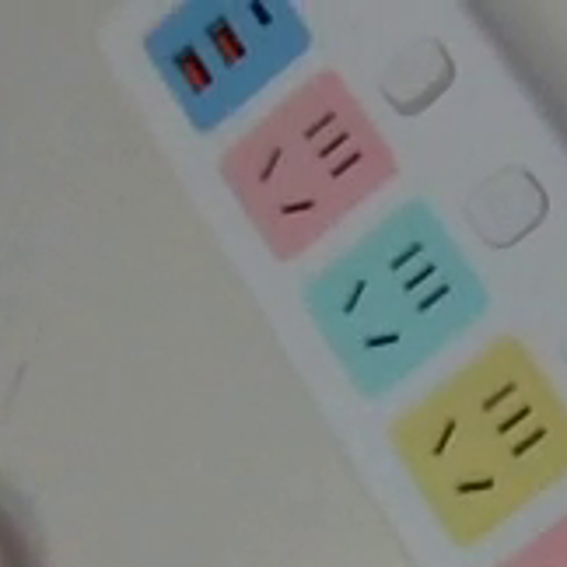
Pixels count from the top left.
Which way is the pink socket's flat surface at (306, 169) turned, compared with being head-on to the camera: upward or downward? up
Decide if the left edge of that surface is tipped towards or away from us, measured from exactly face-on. away
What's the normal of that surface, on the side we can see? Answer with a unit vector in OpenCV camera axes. (-0.52, -0.44, -0.73)
